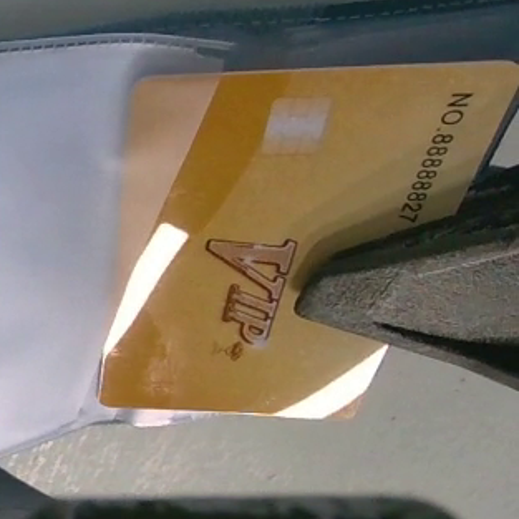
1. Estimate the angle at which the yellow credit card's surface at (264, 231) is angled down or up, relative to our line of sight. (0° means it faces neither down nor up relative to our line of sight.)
Down by 33 degrees
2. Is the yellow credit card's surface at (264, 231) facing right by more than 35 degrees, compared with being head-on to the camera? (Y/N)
N
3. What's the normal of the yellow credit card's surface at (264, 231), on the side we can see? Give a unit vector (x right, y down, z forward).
(0.28, 0.56, -0.78)
